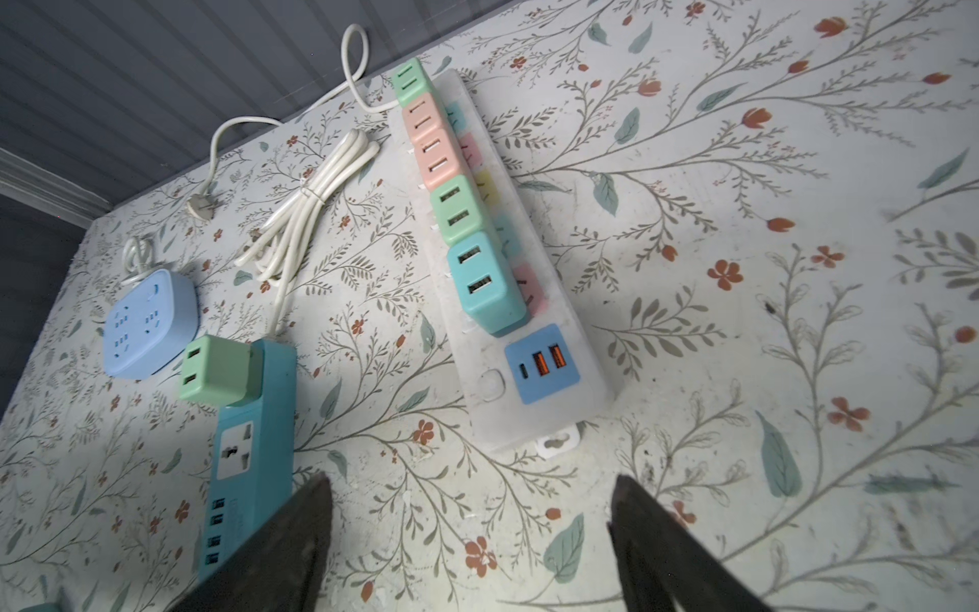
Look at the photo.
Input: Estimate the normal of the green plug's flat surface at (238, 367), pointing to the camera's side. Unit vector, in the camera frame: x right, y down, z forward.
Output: [0.91, -0.33, -0.27]
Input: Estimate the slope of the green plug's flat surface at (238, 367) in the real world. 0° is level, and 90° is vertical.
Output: 88 degrees
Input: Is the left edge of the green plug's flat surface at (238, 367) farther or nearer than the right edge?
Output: nearer
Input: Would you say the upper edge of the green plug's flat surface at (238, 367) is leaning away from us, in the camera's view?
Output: yes
